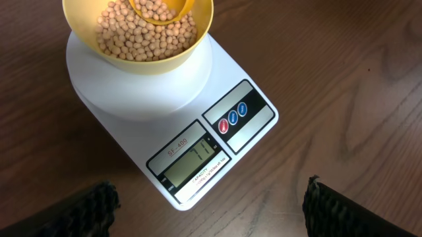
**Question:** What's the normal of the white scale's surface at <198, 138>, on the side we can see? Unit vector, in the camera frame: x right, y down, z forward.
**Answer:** [0.23, -0.18, -0.96]

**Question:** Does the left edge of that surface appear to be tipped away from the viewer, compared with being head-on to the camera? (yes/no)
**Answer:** No

